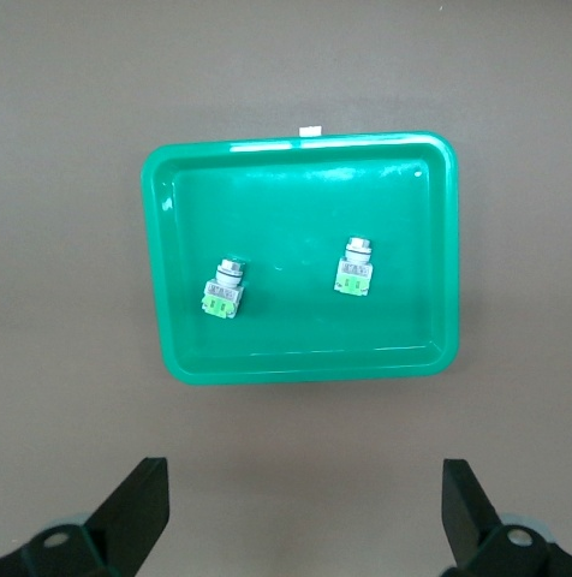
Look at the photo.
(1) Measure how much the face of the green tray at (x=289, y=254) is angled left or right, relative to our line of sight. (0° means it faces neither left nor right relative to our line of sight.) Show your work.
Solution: Normal (right, down, forward): [-0.11, 0.17, -0.98]
Result: left by 6 deg
